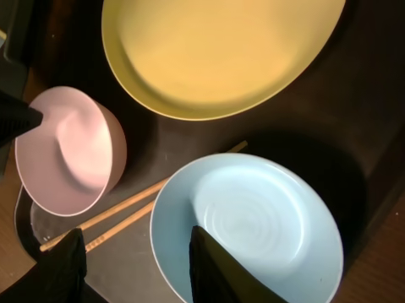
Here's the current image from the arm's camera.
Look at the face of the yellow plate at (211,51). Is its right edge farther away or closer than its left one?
Closer

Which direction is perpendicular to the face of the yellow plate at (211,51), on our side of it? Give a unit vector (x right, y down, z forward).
[-0.26, 0.04, -0.96]

